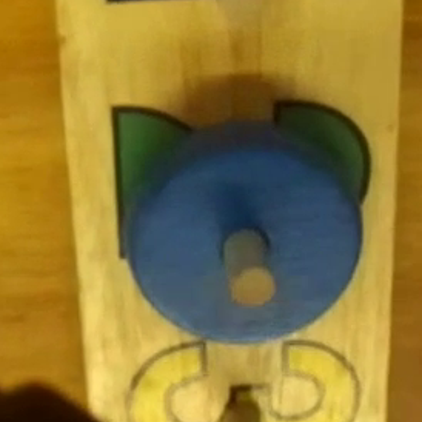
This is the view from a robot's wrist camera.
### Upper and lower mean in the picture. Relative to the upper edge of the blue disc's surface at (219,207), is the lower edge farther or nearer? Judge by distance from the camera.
Farther

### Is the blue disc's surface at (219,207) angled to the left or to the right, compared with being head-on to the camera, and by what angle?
To the right by 5 deg

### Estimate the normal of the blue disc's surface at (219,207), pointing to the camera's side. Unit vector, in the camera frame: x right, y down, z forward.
(0.06, 0.48, -0.87)

